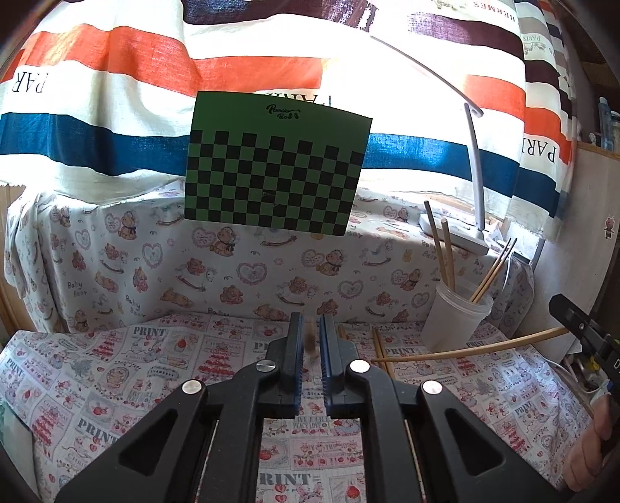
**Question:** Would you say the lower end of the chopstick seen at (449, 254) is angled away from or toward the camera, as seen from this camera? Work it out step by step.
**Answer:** Ends: lower (452, 291); upper (444, 218)
Axis, upper to lower (right, down, forward): x=0.43, y=0.77, z=0.47
Result: Away

